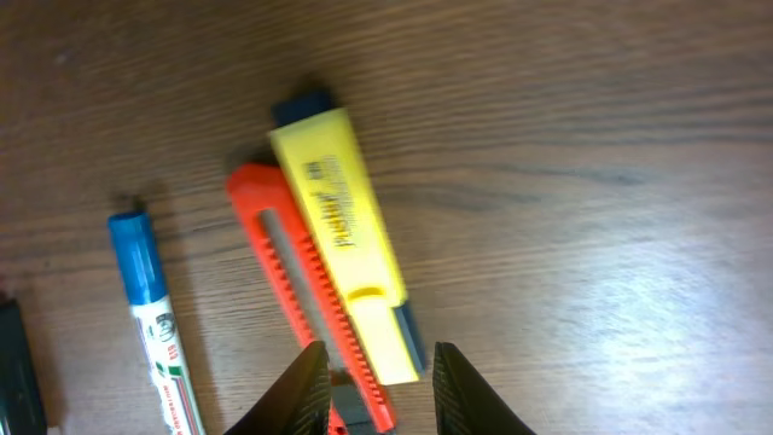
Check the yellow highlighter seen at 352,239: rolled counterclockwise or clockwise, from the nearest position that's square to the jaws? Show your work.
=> Ends: upper 297,98; lower 409,383
Axis, lower to upper (right, down, forward): [-0.33, -0.90, -0.27]
Fingers: [0.00, -0.42, 0.91]
Result: Counterclockwise.
